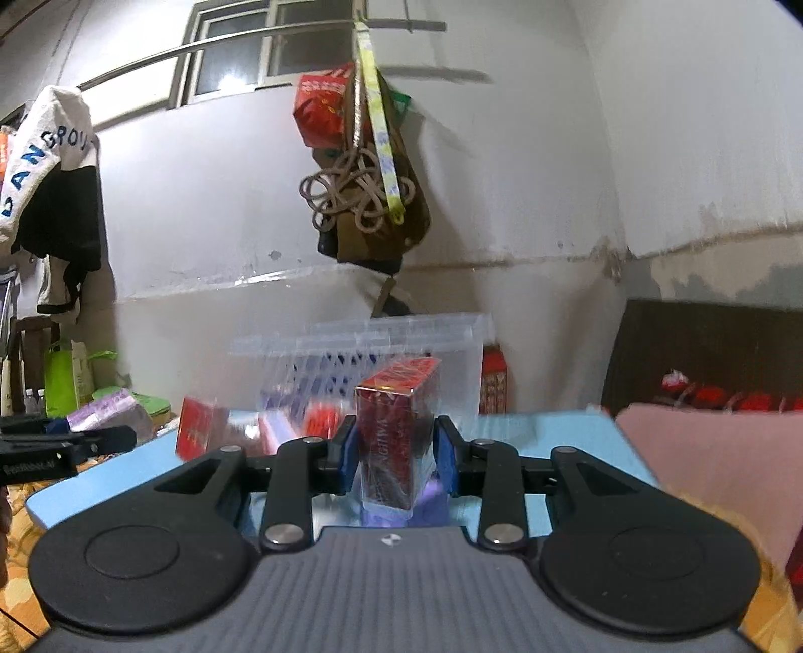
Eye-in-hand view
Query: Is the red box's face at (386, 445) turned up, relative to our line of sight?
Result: No
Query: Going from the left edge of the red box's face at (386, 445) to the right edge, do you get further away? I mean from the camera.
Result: No
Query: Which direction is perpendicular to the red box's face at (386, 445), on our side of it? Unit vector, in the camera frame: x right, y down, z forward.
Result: (-0.29, 0.16, -0.94)
